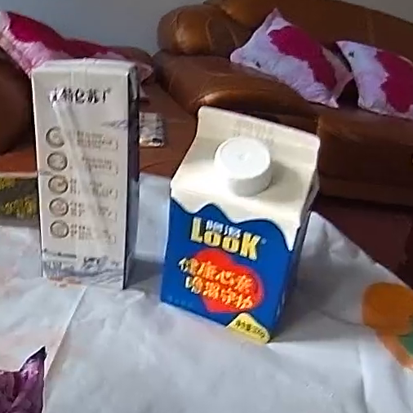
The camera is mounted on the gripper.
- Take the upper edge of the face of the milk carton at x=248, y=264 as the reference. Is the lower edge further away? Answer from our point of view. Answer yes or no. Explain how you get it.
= Normal (right, down, forward): [-0.34, 0.31, -0.89]
Result: Yes.
